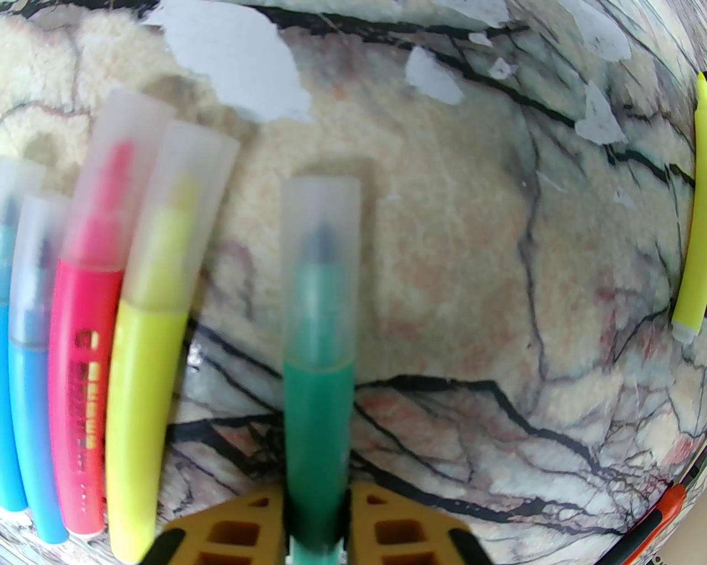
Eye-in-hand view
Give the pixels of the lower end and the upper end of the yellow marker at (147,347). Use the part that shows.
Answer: (133,564) and (206,128)
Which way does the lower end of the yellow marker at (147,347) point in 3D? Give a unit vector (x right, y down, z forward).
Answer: x=-0.32, y=0.94, z=0.10
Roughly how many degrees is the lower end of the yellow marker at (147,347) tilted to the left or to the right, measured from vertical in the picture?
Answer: 9 degrees left
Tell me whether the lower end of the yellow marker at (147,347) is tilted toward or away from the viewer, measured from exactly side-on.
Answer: Away
